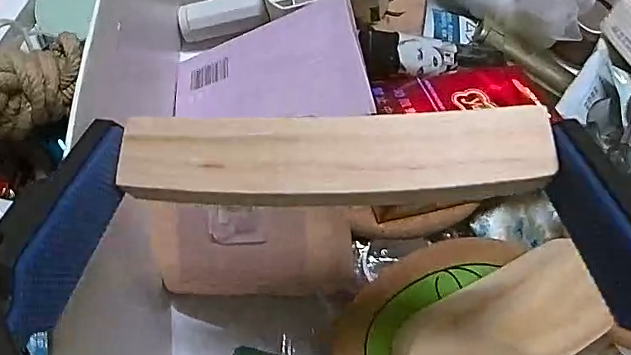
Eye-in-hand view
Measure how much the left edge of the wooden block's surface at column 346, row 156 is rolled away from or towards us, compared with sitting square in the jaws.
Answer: Away by 4 degrees.
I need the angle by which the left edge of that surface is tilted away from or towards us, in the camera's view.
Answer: Away by 1 degree.
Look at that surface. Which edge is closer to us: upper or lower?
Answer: Lower.
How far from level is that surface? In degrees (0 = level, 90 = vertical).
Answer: 10 degrees.
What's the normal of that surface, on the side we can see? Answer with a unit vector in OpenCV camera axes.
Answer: (-0.08, -0.30, -0.95)
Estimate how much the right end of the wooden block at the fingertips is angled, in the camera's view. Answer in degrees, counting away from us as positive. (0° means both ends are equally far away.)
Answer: -2
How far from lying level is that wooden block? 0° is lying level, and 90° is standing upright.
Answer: 9 degrees.
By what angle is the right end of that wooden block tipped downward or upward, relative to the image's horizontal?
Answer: Up by 2 degrees.
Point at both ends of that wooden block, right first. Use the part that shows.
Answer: column 554, row 141 and column 117, row 160
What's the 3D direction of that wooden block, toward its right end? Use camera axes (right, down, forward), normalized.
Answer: (1.00, -0.03, -0.07)
